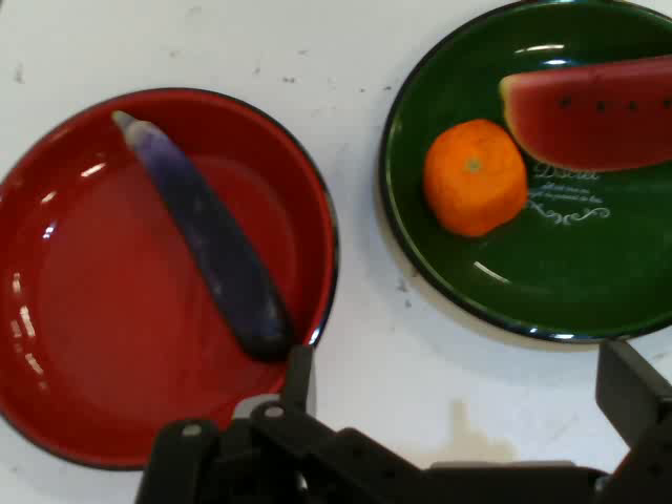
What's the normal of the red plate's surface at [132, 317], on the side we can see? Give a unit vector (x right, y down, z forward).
[-0.13, -0.28, -0.95]
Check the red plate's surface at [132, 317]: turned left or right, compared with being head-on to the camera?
left
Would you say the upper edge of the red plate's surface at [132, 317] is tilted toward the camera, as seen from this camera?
no
